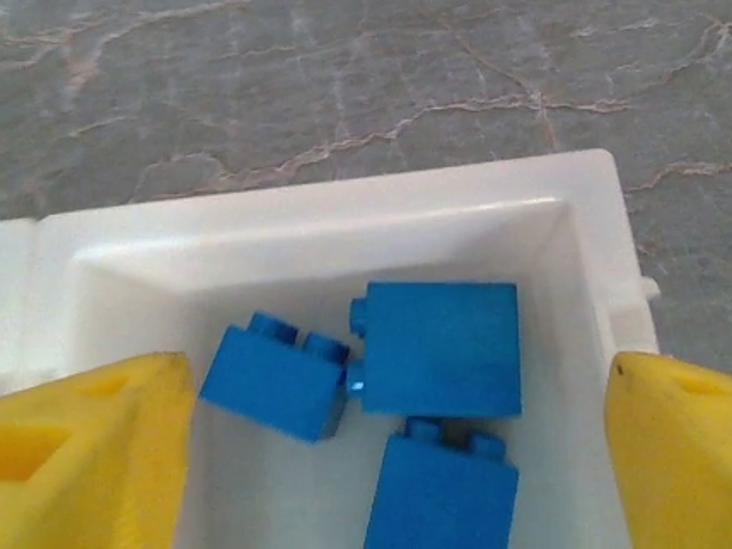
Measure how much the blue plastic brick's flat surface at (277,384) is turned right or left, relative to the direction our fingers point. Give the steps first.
Normal (right, down, forward): (-0.09, -0.12, -0.99)
Fingers: (0.04, -0.61, 0.79)
Result: 4° left
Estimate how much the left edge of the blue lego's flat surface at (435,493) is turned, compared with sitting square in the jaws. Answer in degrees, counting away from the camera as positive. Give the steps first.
Normal (right, down, forward): (-0.13, -0.17, -0.98)
Line between the fingertips: (1.00, 0.00, -0.05)
Result: 5
